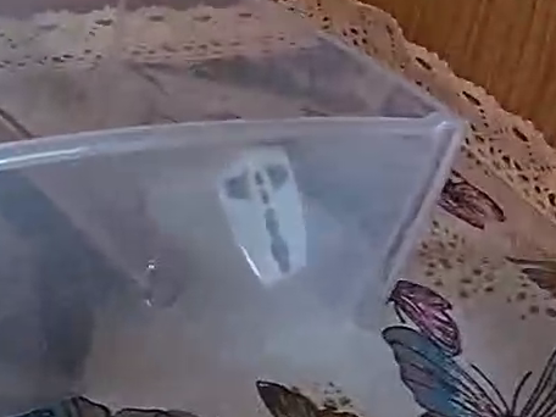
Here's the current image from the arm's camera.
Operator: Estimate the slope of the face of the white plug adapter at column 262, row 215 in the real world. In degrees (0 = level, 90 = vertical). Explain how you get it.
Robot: Normal (right, down, forward): [0.61, 0.62, -0.50]
Up: [0.31, -0.83, -0.46]
Result: 84 deg
